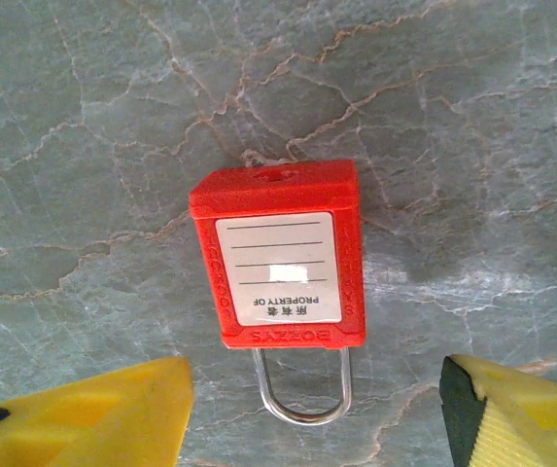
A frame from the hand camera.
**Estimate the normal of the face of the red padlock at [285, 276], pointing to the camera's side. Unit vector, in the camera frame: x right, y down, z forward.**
(-0.16, 0.41, -0.90)

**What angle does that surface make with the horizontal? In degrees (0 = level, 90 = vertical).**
0°.

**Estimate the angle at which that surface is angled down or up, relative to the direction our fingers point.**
Up by 1°.

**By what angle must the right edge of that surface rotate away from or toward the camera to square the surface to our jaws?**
Turn it away from the camera by 5°.

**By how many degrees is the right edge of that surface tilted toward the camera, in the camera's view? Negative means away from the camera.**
10

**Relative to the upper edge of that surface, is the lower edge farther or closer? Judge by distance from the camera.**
Farther.

